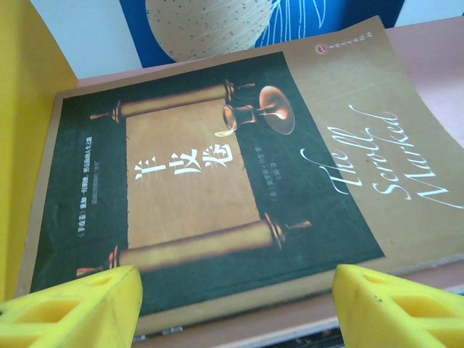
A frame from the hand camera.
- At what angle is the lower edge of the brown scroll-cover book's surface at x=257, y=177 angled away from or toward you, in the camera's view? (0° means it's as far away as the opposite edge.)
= 33 degrees toward.
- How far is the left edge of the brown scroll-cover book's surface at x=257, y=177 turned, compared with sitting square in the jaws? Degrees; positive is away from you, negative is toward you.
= 2
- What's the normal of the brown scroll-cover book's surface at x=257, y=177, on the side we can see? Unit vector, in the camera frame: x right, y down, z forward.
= (-0.05, -0.55, -0.83)
